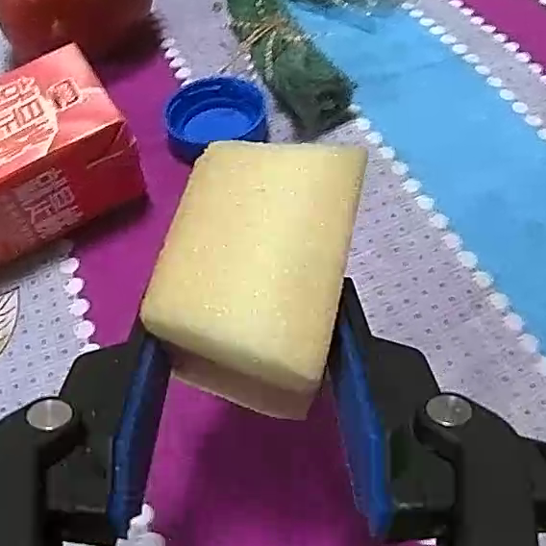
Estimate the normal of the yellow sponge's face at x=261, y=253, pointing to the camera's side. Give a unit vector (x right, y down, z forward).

x=0.02, y=-0.42, z=-0.91

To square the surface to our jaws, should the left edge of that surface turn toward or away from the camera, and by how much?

turn it 2° toward the camera

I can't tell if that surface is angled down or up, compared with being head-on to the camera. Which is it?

up

